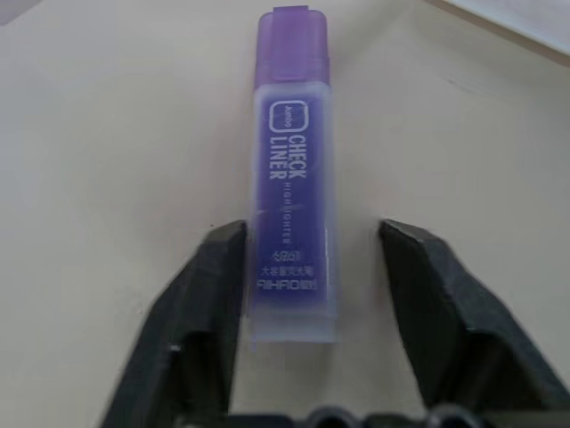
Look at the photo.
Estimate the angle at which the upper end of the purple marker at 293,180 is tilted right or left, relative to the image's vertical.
1 deg right
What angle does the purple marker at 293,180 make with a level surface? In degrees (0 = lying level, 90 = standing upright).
5 deg
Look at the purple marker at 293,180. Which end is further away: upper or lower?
Upper
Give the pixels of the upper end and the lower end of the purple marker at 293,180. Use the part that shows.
295,6 and 290,341
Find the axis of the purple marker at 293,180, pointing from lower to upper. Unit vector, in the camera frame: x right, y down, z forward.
(0.02, -0.95, 0.32)
